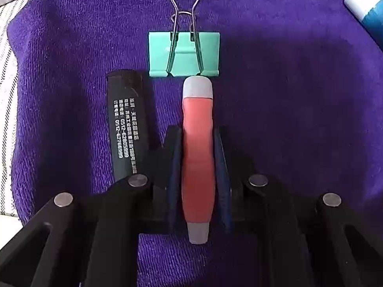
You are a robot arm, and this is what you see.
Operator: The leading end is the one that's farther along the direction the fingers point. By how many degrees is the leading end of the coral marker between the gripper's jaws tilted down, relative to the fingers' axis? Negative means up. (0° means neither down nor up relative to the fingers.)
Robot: -46
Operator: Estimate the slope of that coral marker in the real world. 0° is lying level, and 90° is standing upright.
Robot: 1°
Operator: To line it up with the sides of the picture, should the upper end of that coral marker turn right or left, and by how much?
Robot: 0°
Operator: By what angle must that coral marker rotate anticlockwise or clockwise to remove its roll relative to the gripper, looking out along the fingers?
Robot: 0°
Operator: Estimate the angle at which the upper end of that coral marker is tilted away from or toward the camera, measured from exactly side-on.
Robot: away by 9°
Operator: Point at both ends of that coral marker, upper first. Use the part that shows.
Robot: column 198, row 76 and column 198, row 244
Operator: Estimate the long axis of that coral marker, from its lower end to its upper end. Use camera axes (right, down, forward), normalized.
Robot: (0.01, -0.98, 0.20)
